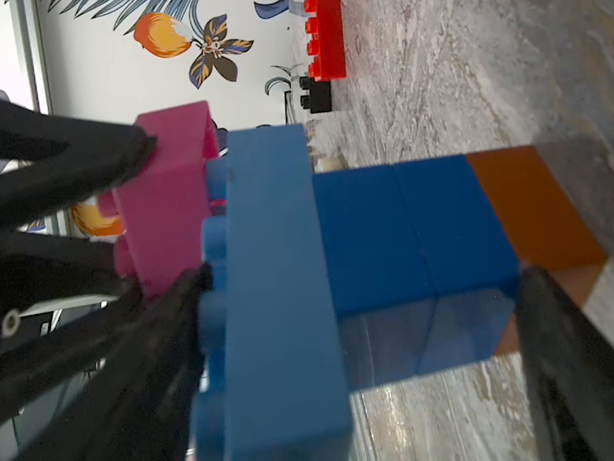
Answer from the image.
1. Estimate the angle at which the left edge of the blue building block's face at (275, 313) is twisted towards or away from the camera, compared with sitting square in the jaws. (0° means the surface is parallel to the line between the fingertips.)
towards by 4 deg
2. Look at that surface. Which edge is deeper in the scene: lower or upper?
upper
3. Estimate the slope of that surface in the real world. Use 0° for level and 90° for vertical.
89 deg
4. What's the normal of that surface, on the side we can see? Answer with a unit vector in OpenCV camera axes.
x=-0.01, y=-0.62, z=-0.79
